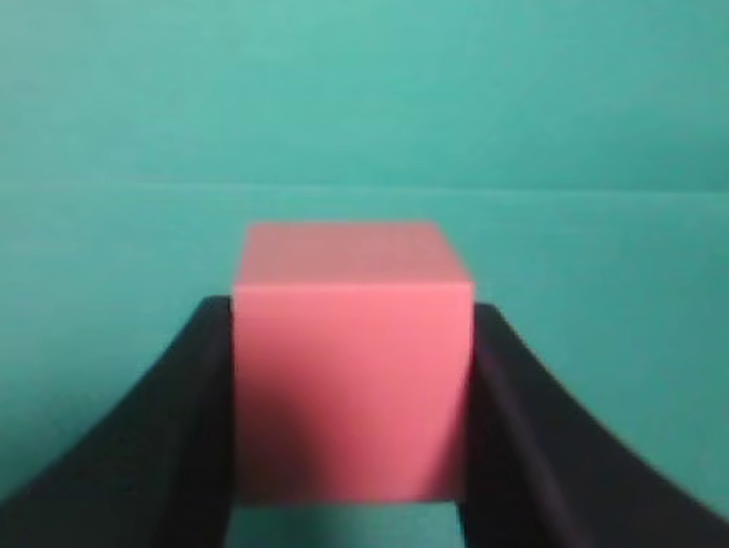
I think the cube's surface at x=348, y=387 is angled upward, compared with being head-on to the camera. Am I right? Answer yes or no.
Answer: no
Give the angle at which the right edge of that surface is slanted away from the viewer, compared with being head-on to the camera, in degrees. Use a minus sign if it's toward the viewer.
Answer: 2
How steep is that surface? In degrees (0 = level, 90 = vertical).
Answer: 4 degrees
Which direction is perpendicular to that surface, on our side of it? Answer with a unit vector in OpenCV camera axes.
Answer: [0.05, 0.30, -0.95]
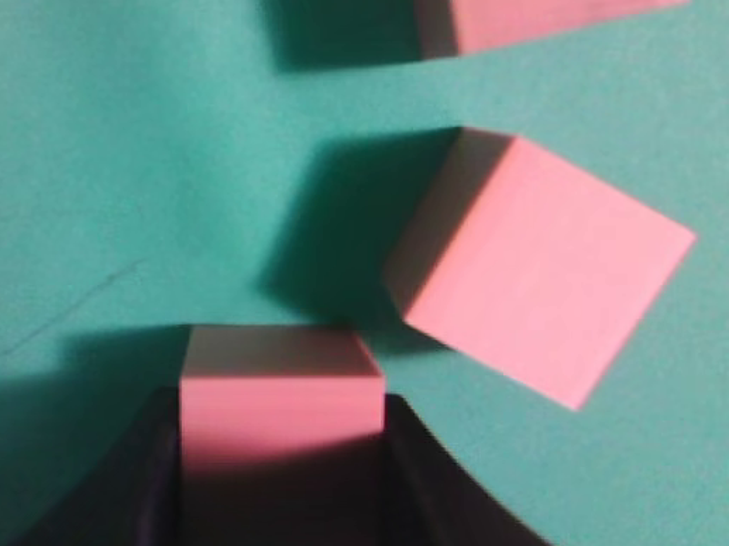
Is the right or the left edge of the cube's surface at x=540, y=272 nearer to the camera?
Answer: left
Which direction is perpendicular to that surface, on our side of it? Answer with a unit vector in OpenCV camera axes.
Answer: [0.09, 0.25, -0.96]
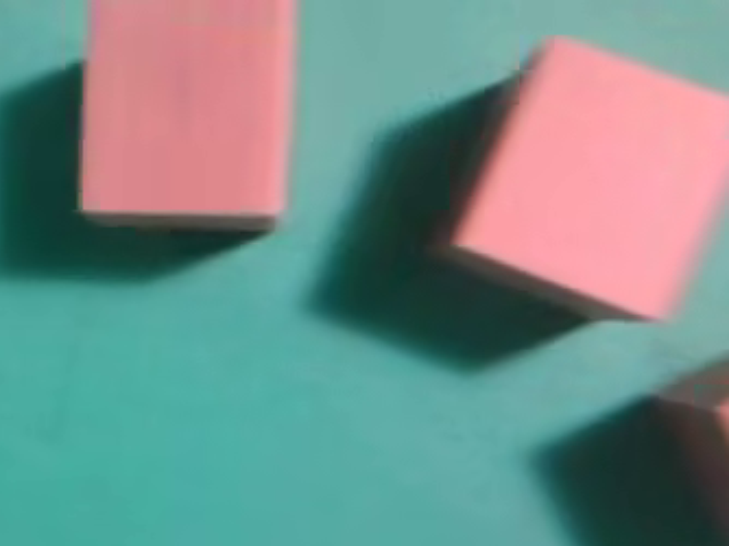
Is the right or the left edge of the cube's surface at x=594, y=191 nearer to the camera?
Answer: left
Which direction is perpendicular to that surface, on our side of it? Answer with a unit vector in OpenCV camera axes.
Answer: [0.08, -0.02, -1.00]
